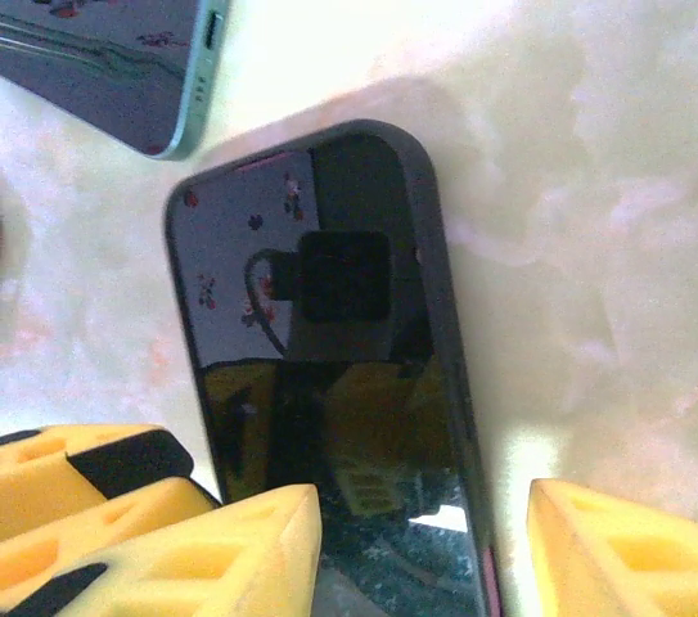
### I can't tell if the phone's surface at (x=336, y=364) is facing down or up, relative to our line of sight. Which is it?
down

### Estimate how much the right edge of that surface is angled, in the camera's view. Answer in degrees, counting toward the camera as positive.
38

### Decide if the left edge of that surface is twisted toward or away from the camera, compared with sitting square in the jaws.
away from the camera

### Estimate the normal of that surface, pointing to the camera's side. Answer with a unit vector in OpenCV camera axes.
(-0.57, 0.19, -0.80)

